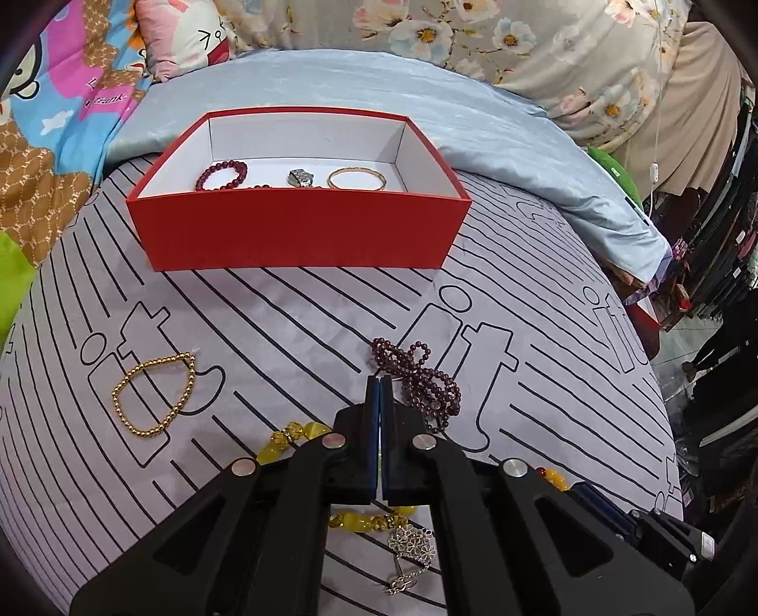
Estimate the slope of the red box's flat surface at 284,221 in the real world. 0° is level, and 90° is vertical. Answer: 89 degrees
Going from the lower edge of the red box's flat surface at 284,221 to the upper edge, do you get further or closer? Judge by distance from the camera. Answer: closer
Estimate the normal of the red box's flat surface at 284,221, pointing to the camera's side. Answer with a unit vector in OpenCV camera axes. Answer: (0.15, 0.82, -0.55)
